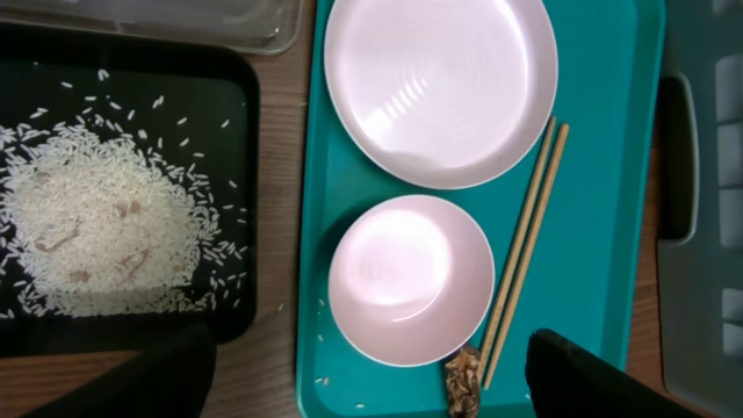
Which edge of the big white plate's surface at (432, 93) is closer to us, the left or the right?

left

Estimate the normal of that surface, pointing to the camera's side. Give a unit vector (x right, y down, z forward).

[0.23, 0.09, -0.97]

